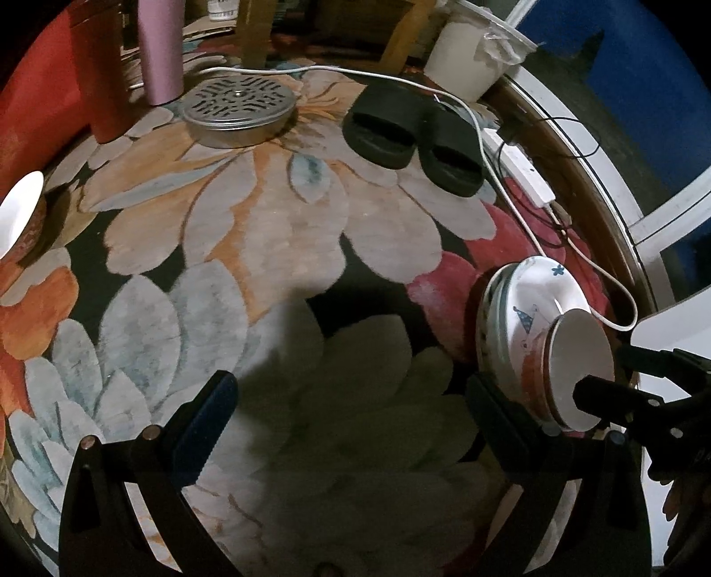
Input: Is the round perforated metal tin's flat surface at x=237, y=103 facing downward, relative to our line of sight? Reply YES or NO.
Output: NO
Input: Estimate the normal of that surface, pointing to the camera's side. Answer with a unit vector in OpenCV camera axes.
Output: [0.30, -0.38, -0.87]
